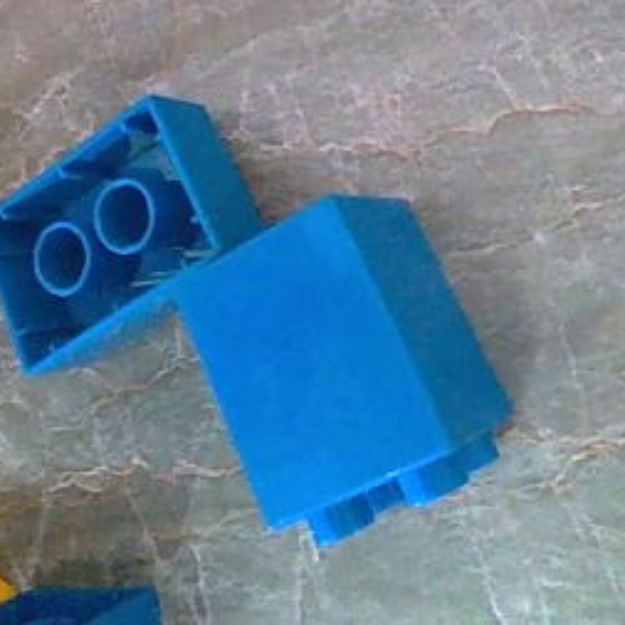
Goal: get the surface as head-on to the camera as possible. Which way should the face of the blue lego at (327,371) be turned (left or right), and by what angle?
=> turn it 24 degrees right
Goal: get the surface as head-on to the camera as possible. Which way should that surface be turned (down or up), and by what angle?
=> turn it 8 degrees up
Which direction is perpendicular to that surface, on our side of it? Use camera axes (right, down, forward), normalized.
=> (-0.42, 0.08, -0.90)
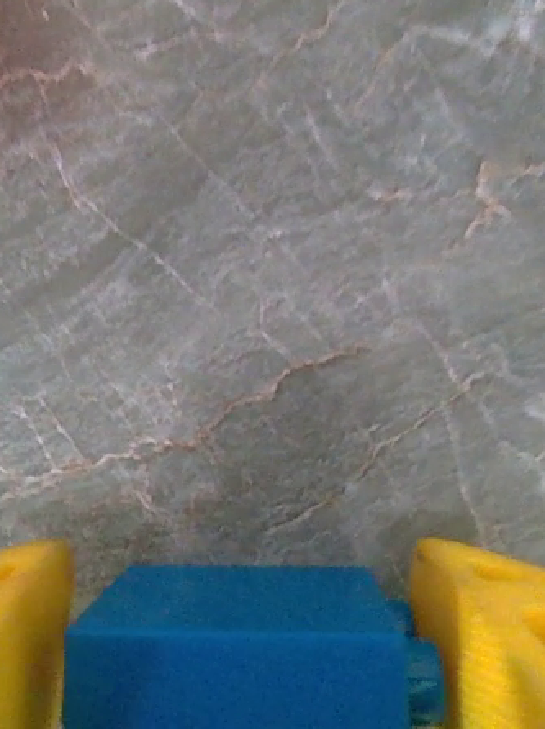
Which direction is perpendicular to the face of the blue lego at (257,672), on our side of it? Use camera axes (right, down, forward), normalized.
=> (0.02, -0.13, -0.99)
